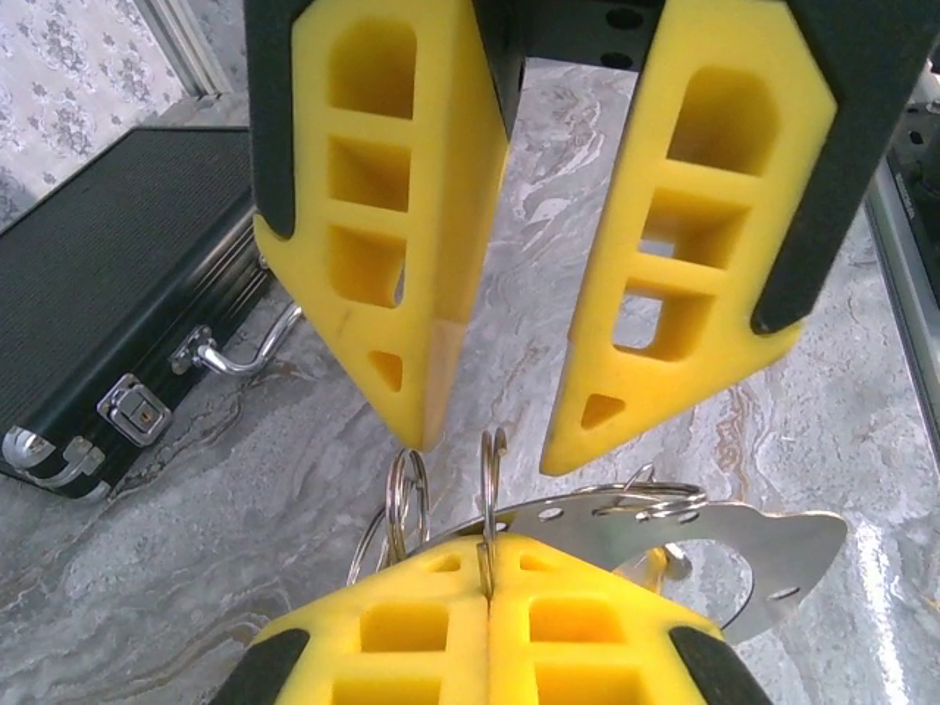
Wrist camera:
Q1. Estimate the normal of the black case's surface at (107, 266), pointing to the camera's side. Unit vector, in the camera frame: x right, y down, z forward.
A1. x=-0.18, y=-0.64, z=-0.75

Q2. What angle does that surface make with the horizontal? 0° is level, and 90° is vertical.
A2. 1°

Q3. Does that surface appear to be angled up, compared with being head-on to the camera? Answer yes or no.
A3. yes

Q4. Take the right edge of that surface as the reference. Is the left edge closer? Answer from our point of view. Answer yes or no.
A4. no

